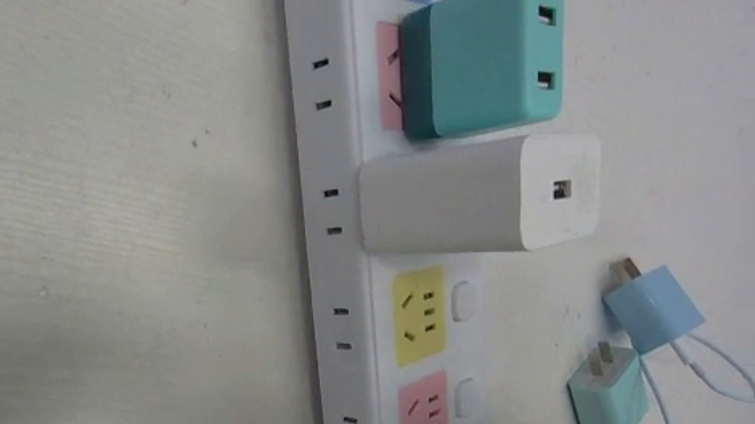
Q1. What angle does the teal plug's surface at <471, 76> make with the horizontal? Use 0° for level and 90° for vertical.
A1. 82 deg.

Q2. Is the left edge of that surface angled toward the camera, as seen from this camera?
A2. No.

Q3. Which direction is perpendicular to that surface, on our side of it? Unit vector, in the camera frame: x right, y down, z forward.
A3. x=-0.59, y=0.06, z=-0.81

